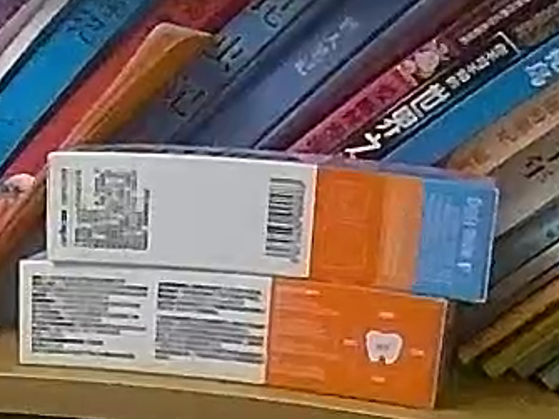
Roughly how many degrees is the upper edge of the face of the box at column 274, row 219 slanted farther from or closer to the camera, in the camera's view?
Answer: 5° closer
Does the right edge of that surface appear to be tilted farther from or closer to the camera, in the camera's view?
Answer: closer
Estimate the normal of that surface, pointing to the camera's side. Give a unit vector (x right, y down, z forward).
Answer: x=-0.18, y=0.09, z=-0.98
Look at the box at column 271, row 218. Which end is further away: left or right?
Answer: left
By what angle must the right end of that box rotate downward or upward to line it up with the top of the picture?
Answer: turn it 6° up
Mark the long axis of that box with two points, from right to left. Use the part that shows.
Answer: column 494, row 249 and column 47, row 205
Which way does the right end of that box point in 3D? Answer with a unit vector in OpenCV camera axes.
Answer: x=0.98, y=0.10, z=-0.17
